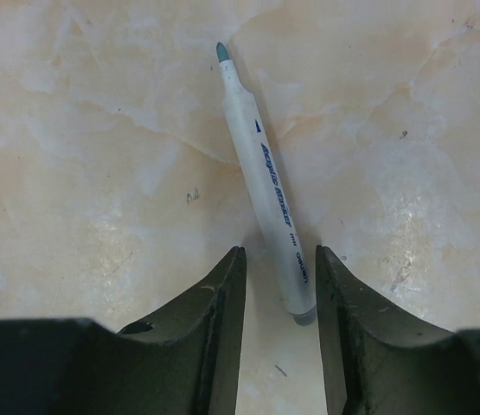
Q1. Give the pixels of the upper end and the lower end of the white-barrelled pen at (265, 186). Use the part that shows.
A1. (219, 43) and (309, 323)

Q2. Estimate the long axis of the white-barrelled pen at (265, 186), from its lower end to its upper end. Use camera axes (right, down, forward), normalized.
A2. (-0.31, -0.95, -0.08)

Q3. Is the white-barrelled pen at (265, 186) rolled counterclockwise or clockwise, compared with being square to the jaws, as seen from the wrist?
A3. counterclockwise

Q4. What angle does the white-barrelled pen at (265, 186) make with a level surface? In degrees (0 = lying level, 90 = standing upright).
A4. 0°

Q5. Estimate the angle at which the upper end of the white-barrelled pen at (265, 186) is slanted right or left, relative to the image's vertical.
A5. left by 18°

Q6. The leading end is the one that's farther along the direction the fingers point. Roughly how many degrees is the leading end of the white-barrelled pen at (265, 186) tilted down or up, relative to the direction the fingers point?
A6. up by 47°

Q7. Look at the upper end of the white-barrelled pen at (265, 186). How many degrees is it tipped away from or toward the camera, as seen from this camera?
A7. toward by 3°

